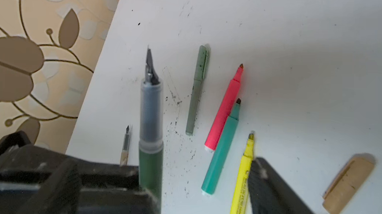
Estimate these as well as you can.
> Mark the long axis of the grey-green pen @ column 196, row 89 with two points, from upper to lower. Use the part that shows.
column 205, row 45 and column 188, row 134
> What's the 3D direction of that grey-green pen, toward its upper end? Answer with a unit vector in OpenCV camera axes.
(0.22, -0.97, 0.10)
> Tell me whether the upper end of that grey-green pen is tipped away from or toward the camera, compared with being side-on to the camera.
away from the camera
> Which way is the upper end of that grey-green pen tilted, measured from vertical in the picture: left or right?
right
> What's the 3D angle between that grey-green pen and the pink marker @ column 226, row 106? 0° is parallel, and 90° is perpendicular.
15°
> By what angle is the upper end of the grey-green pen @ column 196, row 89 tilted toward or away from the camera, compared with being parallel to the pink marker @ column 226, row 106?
7° away from the camera
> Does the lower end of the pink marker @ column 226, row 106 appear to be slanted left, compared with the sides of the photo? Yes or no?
yes
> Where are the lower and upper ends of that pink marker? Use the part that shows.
column 208, row 150 and column 243, row 64
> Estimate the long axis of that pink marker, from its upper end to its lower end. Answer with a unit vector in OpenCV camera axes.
(-0.44, 0.90, 0.03)
